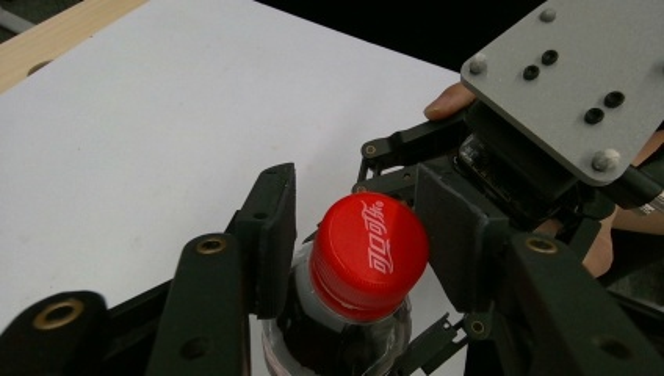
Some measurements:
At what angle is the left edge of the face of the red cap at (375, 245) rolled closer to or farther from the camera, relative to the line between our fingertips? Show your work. Normal (right, down, forward): x=0.20, y=-0.57, z=-0.80
Line between the fingertips: x=1.00, y=0.00, z=0.00
Result: Closer by 12°
